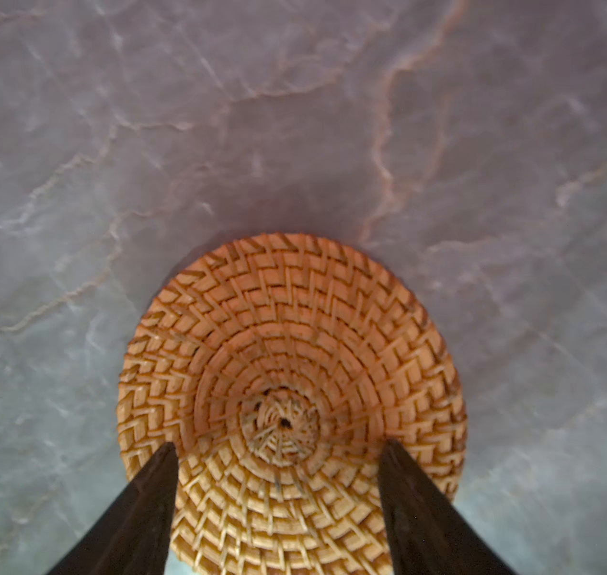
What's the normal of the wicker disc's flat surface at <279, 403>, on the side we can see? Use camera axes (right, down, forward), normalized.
x=-0.02, y=-0.01, z=-1.00
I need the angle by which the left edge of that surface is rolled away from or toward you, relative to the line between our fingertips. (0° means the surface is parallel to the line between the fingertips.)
away by 6 degrees
